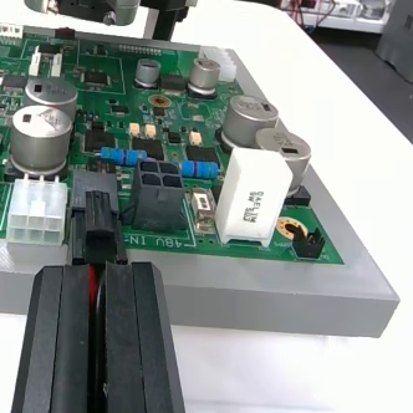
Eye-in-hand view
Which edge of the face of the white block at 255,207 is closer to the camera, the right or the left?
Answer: the left edge
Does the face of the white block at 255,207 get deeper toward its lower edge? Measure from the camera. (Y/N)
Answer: Y
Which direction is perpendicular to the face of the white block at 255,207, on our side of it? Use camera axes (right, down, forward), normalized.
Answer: (0.21, 0.61, -0.76)
